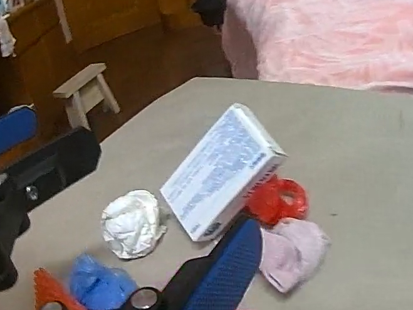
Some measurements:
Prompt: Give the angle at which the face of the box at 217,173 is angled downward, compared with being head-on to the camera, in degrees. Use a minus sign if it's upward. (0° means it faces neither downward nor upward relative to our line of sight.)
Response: -3

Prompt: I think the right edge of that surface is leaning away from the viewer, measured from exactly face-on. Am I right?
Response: no

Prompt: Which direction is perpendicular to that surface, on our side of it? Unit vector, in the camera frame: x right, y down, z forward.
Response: (-0.57, -0.09, -0.81)

